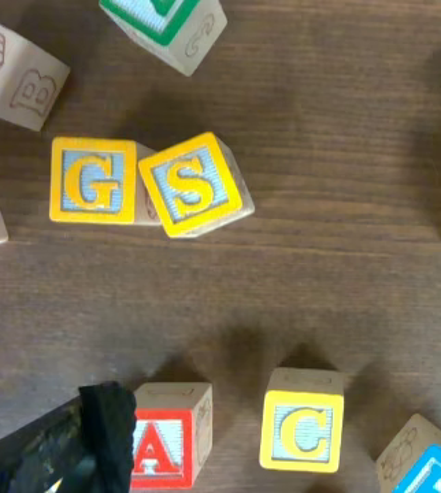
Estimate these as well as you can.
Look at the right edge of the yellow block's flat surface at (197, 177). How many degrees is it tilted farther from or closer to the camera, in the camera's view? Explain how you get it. Normal (right, down, forward): [-0.22, 0.03, -0.97]
Result: closer to the camera by 16°
